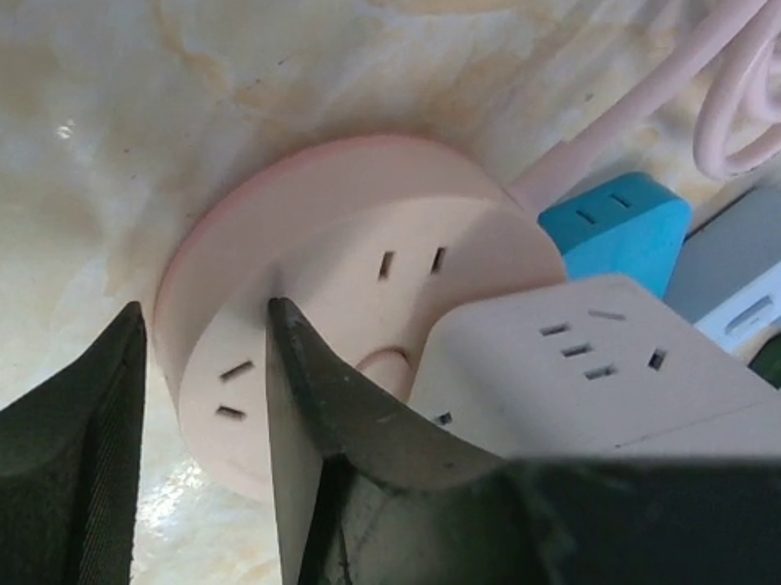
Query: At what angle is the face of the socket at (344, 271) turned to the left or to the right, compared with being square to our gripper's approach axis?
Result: To the right by 14°.
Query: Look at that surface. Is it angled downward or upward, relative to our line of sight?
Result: Downward.
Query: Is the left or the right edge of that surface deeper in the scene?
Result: The right edge.
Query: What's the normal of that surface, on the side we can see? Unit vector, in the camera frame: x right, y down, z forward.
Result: x=0.42, y=0.62, z=-0.66
